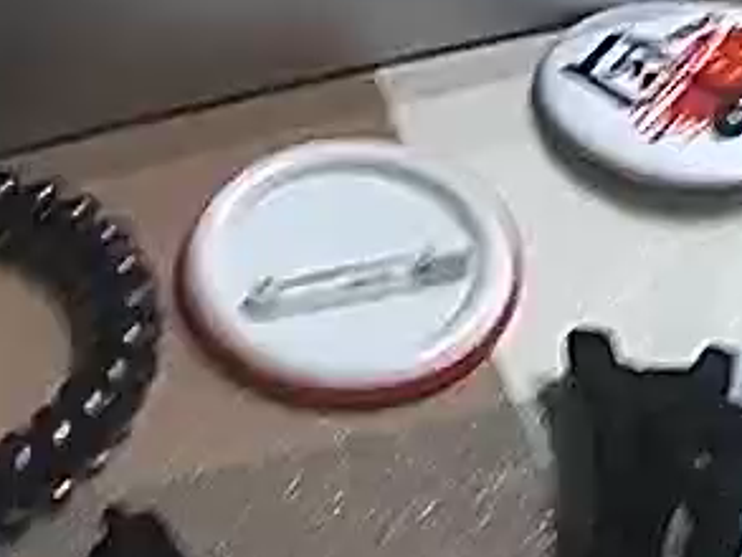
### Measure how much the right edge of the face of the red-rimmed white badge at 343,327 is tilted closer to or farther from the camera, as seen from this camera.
Farther by 3°

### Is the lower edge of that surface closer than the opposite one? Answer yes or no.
Yes

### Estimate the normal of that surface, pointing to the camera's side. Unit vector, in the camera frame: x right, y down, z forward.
(0.05, -0.68, -0.73)

